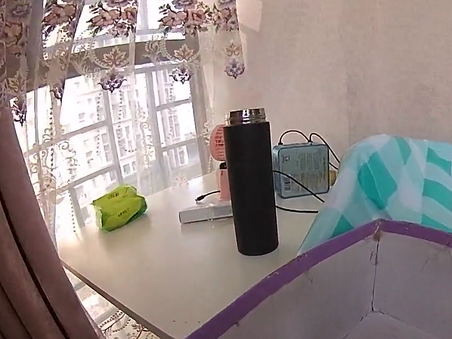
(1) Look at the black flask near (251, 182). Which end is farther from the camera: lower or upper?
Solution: lower
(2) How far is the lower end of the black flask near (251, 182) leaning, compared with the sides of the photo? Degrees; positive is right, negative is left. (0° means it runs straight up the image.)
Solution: 6
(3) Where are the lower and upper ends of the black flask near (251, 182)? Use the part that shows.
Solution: (259, 255) and (245, 109)
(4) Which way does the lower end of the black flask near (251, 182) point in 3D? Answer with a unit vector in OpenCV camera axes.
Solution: [0.14, 0.98, 0.16]
